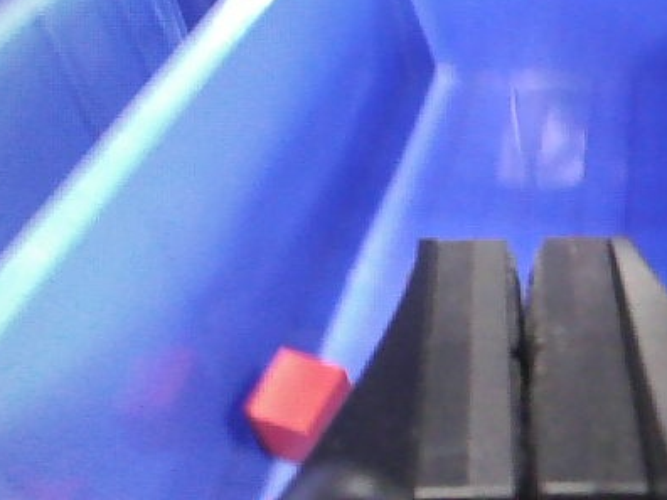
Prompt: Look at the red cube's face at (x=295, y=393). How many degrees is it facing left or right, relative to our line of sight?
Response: 14° left

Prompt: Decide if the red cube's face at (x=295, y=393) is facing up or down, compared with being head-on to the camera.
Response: up

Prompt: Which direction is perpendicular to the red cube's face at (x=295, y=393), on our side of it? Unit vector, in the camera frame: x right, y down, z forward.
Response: [-0.18, -0.61, -0.77]

